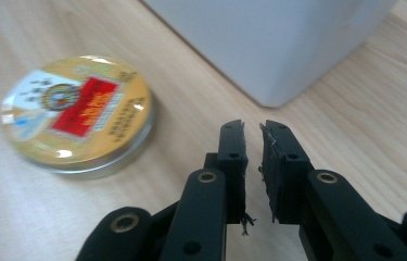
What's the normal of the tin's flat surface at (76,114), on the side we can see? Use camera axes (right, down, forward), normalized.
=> x=0.07, y=-0.47, z=-0.88
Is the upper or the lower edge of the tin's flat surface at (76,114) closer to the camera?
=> Lower
